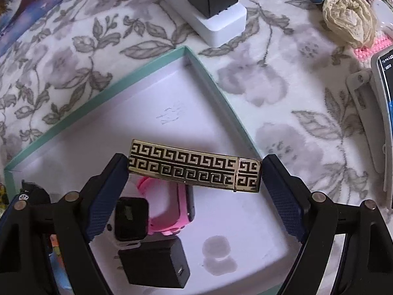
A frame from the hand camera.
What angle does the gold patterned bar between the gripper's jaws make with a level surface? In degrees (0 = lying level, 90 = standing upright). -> 8°.
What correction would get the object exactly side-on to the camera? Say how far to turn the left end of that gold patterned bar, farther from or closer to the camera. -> 0°.
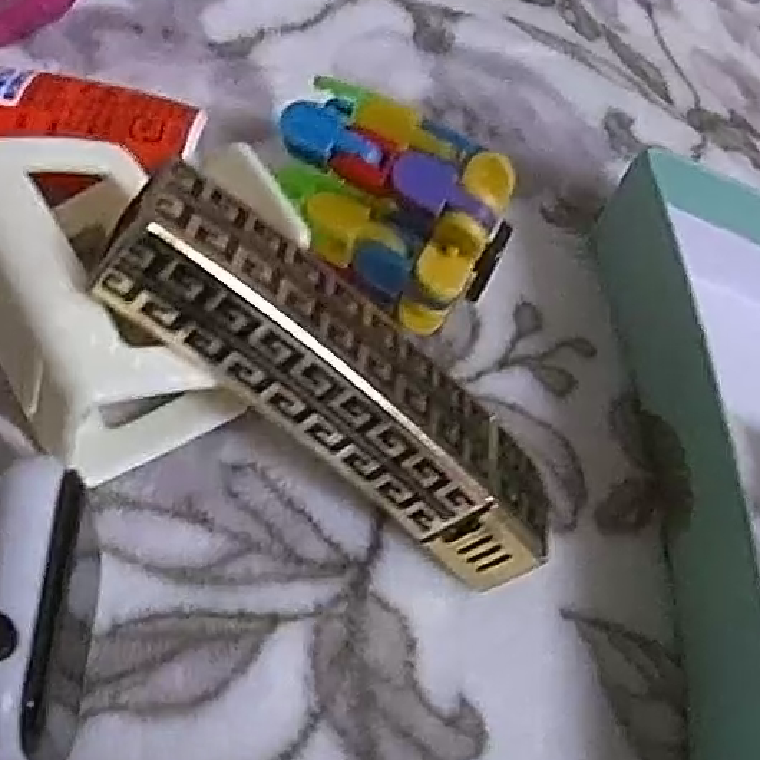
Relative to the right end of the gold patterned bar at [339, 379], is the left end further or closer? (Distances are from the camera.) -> Closer.
